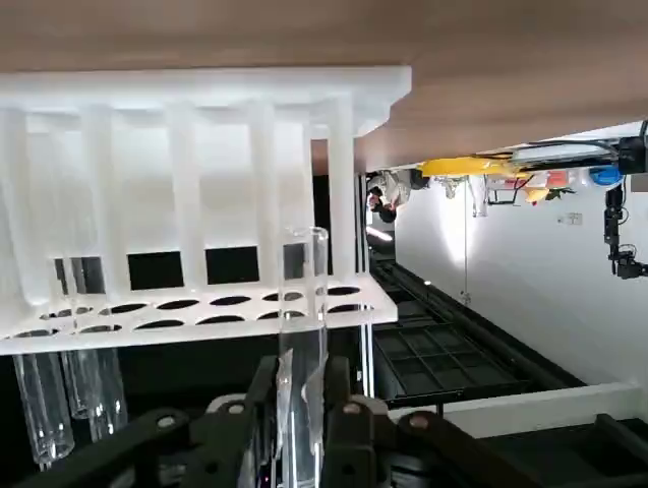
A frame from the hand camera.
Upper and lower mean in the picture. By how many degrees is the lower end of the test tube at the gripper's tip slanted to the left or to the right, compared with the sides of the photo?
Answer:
2° left
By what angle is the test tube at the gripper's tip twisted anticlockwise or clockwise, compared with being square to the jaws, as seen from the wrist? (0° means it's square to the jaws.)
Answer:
2° clockwise
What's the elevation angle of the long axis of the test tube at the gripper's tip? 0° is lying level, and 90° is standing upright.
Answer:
83°
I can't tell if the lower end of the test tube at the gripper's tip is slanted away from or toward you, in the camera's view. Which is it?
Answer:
Away
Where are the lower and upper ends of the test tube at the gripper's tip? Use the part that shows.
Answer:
(298, 487) and (306, 227)
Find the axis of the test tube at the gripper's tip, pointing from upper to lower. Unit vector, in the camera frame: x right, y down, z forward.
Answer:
(-0.04, 1.00, 0.08)
